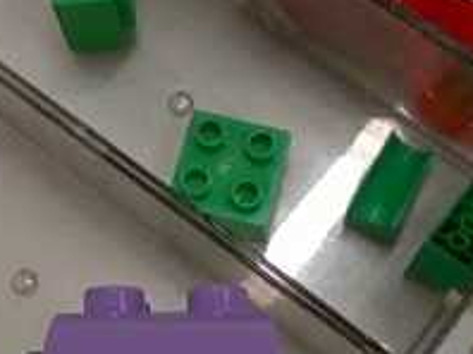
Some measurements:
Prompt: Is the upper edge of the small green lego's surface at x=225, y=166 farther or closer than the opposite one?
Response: farther

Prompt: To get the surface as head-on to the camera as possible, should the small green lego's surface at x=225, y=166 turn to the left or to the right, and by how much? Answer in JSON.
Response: {"turn": "right", "degrees": 3}

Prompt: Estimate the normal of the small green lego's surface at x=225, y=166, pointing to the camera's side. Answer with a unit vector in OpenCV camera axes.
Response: x=-0.04, y=-0.29, z=-0.96

